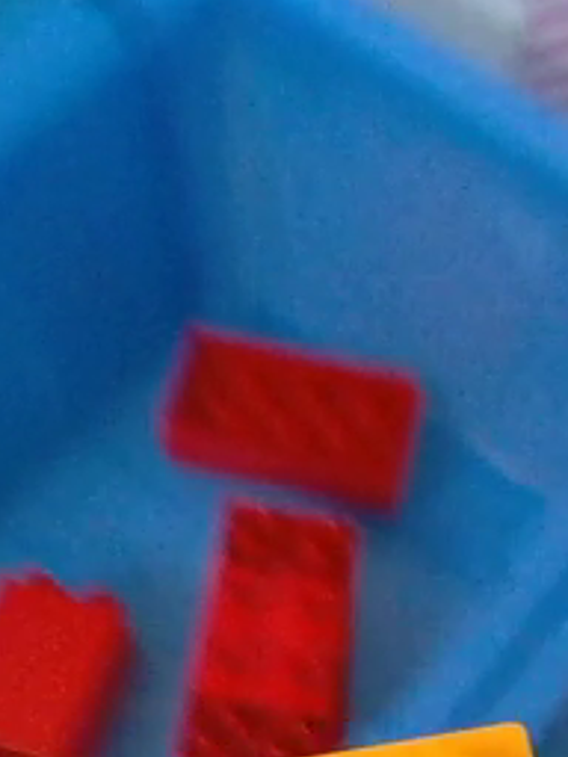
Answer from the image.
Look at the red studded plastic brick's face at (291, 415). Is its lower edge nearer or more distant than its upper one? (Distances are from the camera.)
Nearer
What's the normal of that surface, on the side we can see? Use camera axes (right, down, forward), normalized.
(-0.09, -0.40, -0.91)
